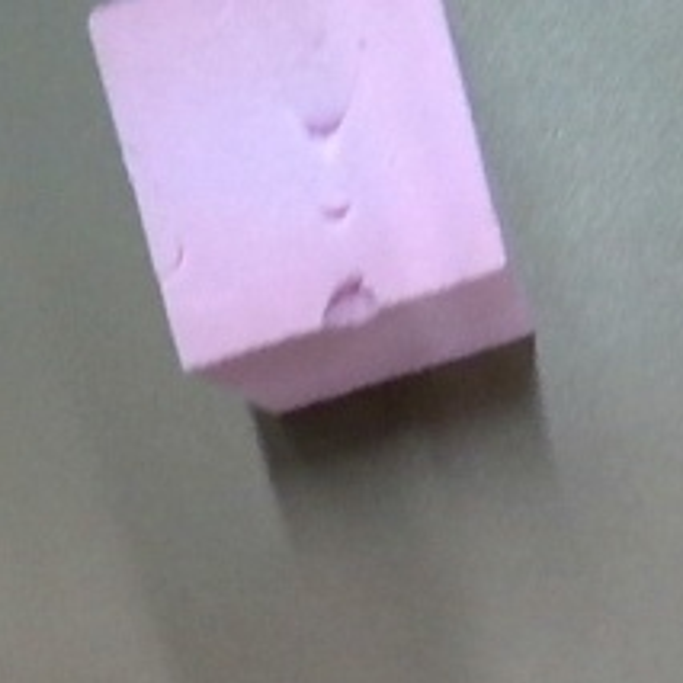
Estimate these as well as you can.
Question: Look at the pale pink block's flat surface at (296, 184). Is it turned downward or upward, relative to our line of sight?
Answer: upward

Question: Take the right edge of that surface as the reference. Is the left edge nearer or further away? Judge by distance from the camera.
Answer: further away

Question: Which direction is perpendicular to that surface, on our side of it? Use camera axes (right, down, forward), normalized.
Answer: (-0.20, -0.14, -0.97)

